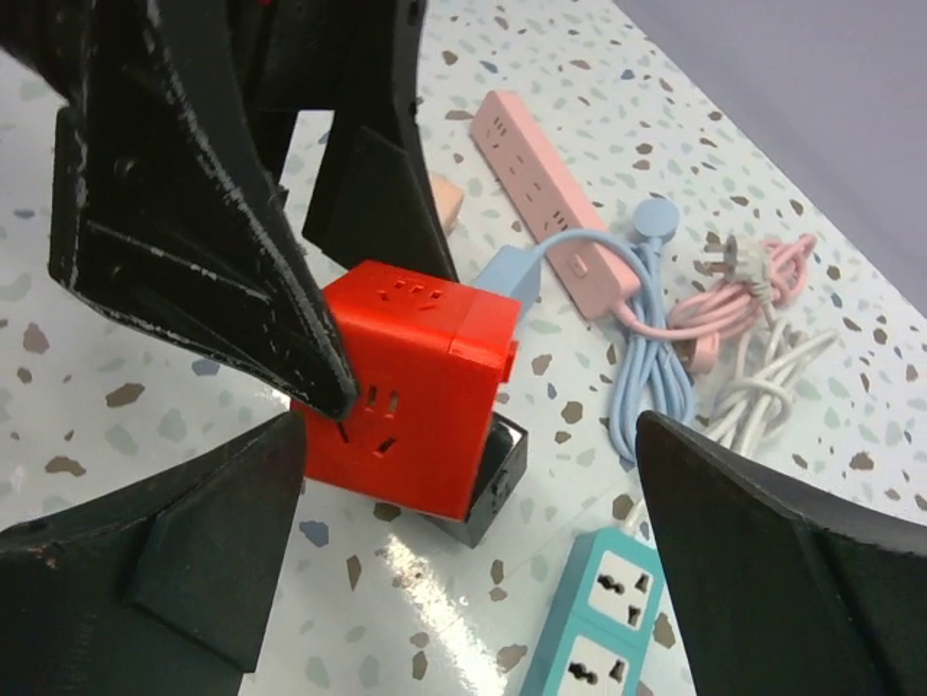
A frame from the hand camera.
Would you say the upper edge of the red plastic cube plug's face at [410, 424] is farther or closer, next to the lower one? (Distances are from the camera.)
closer
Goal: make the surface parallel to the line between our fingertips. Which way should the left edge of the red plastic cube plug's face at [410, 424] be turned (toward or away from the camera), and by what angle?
turn it 6° toward the camera
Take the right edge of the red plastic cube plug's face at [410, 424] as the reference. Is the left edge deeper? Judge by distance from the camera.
yes
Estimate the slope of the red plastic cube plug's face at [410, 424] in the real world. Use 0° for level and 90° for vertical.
52°
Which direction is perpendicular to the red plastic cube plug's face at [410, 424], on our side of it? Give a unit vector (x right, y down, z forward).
x=-0.13, y=0.36, z=-0.92
